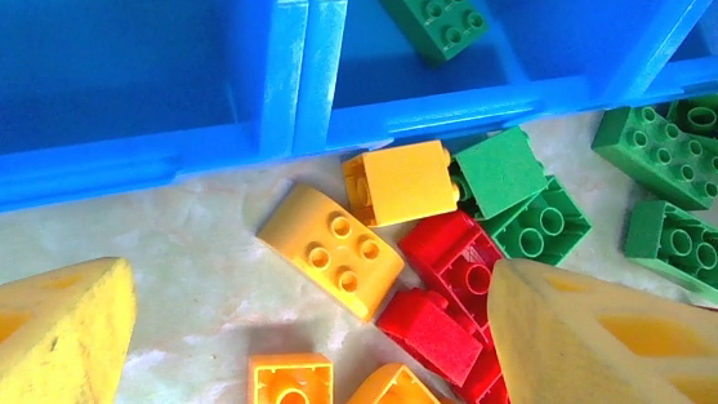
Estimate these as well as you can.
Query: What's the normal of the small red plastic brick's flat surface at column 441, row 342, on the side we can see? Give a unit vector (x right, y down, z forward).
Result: [0.35, -0.06, -0.94]
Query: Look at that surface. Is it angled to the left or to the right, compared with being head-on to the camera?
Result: right
